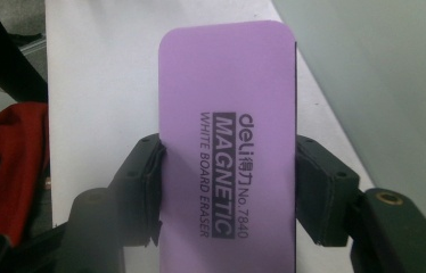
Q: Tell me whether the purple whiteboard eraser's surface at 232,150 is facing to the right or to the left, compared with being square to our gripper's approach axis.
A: to the left
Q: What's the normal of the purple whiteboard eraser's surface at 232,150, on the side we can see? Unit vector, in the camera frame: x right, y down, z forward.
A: x=-0.15, y=-0.01, z=-0.99
